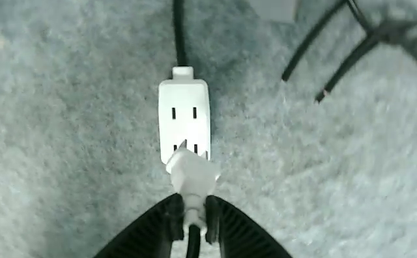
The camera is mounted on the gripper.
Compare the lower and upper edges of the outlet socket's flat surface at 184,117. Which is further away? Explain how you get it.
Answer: Normal (right, down, forward): x=0.06, y=0.19, z=-0.98
Result: lower
